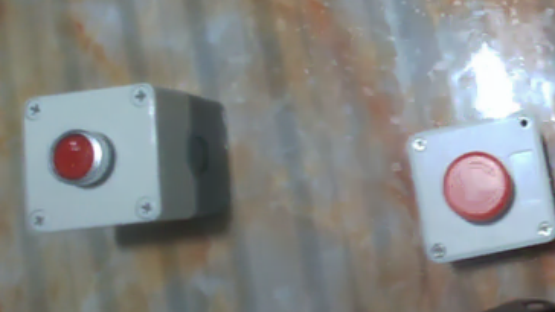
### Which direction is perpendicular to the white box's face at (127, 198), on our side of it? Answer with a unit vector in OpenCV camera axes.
(-0.35, -0.05, -0.94)

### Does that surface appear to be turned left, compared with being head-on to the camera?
Yes

